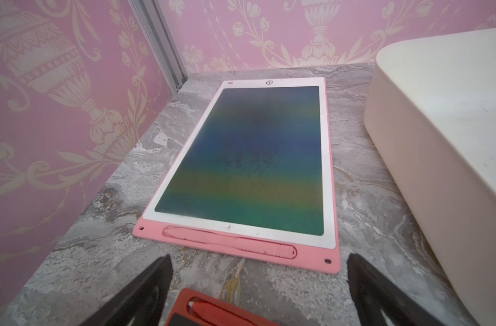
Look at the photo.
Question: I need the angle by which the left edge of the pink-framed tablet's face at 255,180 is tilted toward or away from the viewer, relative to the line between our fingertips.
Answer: away by 7°

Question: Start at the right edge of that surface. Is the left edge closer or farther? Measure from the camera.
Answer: farther

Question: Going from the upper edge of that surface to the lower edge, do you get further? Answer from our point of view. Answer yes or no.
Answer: no

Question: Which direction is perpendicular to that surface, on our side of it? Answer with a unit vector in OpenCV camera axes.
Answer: x=-0.17, y=-0.66, z=-0.73

